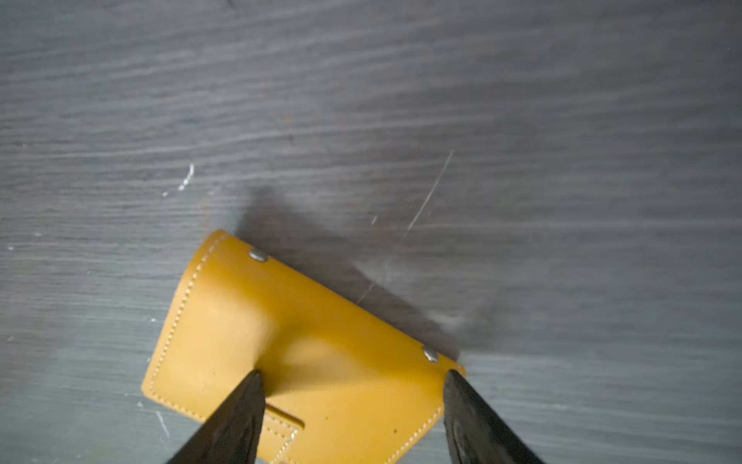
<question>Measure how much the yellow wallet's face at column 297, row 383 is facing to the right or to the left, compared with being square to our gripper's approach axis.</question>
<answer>left by 6 deg</answer>
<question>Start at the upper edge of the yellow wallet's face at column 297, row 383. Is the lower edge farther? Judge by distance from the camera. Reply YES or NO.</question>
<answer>YES</answer>
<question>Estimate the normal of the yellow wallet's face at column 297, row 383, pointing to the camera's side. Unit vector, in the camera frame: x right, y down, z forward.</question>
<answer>(-0.03, 0.28, -0.96)</answer>
